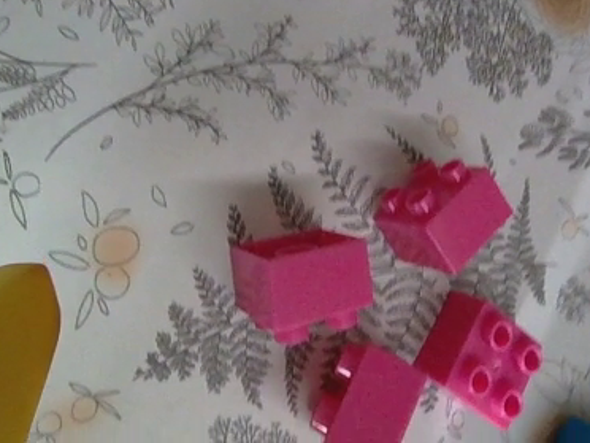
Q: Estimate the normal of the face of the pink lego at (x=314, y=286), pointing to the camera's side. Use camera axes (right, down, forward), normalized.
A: [0.36, 0.17, -0.92]
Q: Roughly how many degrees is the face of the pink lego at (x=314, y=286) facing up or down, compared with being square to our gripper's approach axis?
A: Up by 29 degrees
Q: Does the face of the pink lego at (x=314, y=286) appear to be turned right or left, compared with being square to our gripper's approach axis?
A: Right
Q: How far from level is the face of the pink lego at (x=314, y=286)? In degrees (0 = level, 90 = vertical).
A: 5 degrees
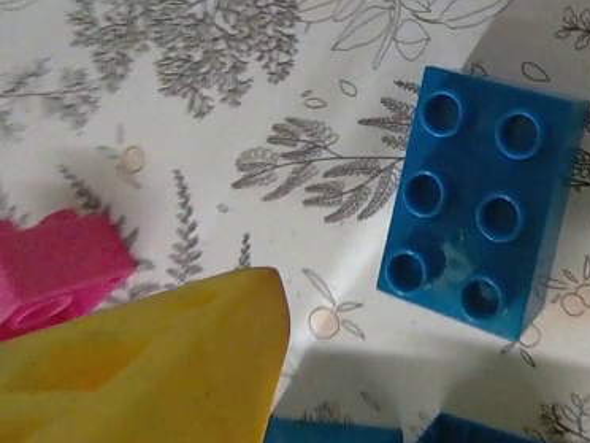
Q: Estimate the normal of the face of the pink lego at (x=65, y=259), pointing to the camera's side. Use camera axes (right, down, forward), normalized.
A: [0.67, -0.48, -0.57]
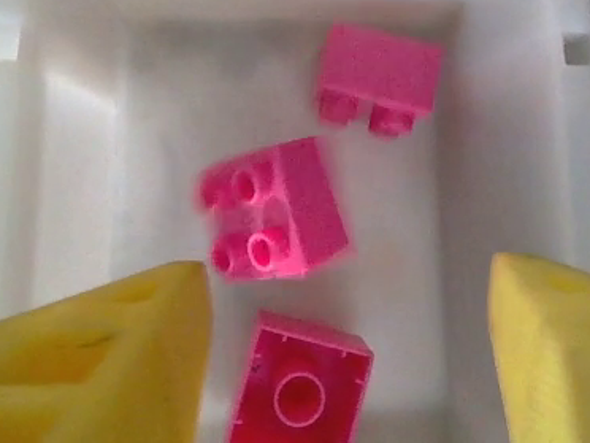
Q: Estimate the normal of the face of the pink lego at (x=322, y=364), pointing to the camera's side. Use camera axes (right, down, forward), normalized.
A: [0.07, 0.06, -1.00]
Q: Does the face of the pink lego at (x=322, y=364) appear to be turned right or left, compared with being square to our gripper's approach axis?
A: Right
